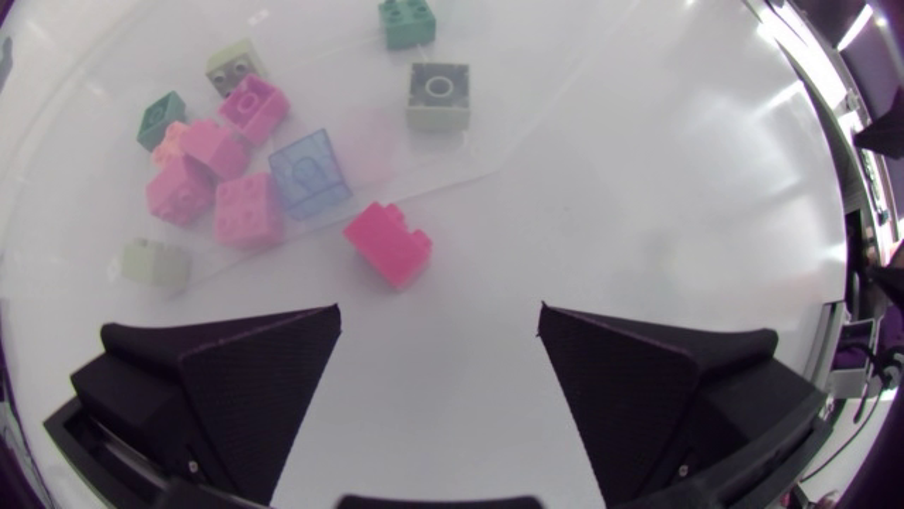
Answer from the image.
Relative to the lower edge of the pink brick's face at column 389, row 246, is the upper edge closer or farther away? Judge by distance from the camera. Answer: Farther away
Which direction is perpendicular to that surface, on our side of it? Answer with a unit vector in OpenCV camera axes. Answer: [0.08, -0.14, -0.99]
